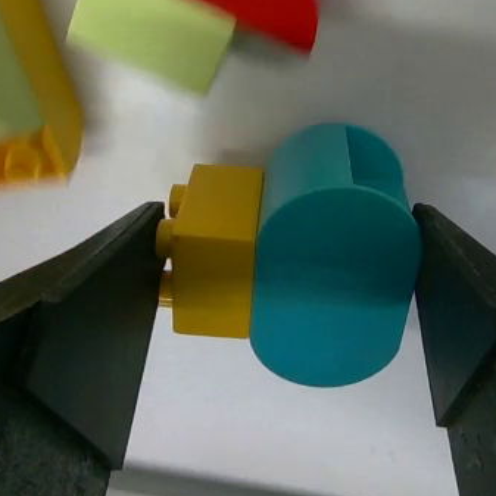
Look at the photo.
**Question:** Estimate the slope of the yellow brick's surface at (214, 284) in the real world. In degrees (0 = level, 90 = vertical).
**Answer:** 2 degrees

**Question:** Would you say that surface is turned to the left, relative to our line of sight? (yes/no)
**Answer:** Yes

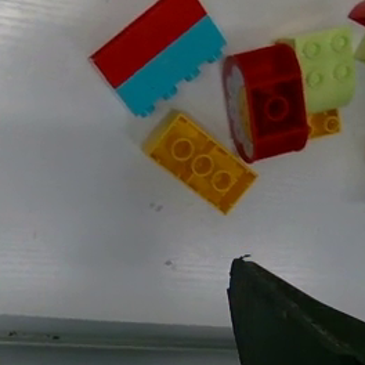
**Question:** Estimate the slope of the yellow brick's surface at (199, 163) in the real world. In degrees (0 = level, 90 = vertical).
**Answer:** 3 degrees

